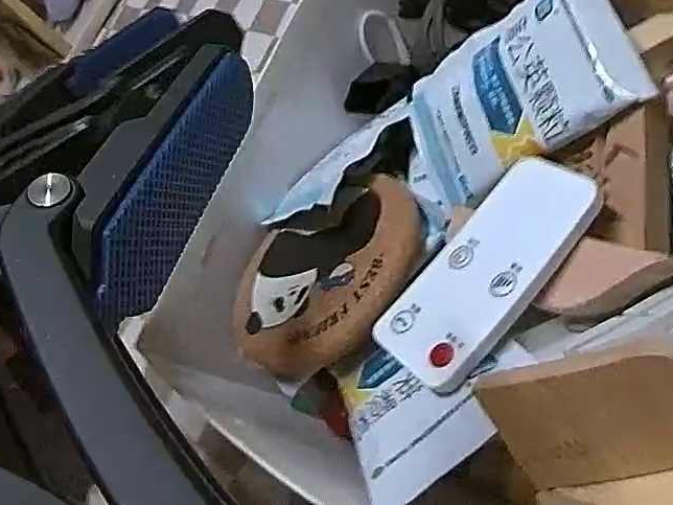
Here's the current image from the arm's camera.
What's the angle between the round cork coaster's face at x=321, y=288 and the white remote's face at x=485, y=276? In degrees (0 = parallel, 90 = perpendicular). 6 deg
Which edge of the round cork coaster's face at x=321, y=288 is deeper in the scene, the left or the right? left
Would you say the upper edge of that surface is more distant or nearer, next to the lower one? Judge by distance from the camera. more distant
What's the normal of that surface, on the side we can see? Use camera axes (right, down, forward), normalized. (-0.67, -0.53, -0.52)
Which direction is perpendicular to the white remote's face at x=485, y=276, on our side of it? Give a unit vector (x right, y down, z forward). (-0.62, -0.51, -0.60)
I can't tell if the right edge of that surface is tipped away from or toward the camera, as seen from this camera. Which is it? toward
